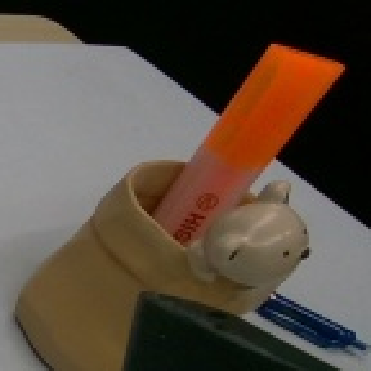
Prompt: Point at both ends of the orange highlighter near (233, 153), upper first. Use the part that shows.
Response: (313, 54) and (168, 236)

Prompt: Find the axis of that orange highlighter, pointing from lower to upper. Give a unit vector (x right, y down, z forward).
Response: (0.52, -0.83, -0.20)

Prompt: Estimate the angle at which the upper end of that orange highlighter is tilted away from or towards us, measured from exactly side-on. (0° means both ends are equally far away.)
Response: 8 degrees towards

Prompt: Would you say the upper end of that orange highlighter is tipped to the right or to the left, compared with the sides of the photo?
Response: right

